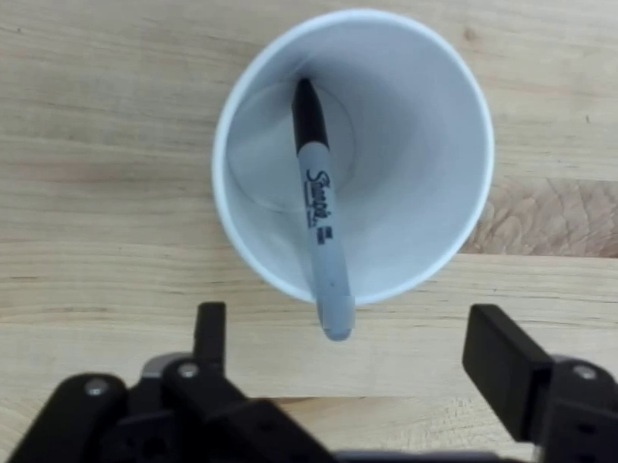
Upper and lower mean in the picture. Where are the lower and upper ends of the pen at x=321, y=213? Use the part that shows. x=339, y=341 and x=302, y=79
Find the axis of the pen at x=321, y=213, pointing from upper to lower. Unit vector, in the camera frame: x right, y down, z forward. x=0.09, y=0.73, z=-0.68
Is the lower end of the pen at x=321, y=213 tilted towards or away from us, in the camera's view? towards us
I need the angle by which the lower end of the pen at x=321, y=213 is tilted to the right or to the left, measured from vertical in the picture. 8° to the right
